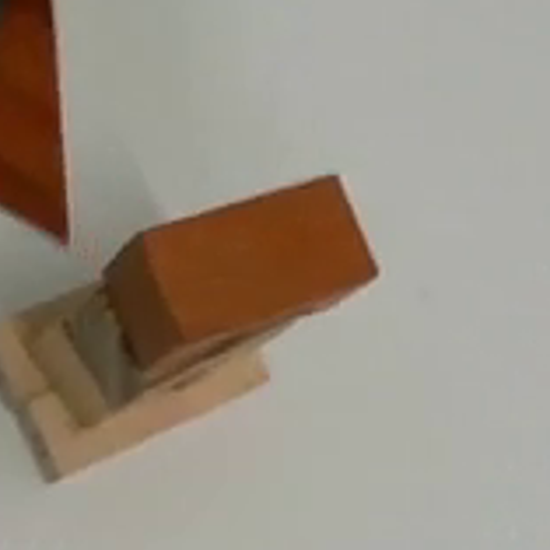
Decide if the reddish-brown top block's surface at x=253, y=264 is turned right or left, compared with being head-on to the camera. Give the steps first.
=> Normal (right, down, forward): (0.41, -0.29, -0.87)
Result: right
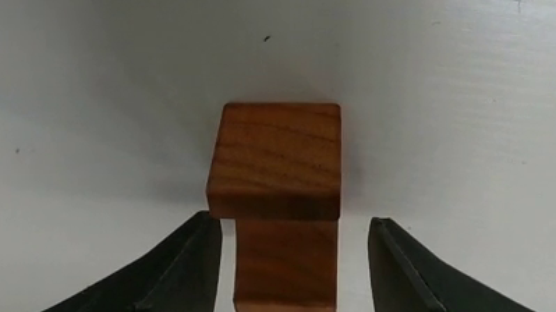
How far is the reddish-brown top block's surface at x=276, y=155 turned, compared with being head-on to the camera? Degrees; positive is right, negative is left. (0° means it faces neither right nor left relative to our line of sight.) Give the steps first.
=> Normal (right, down, forward): (-0.08, -0.56, -0.83)
Result: -6
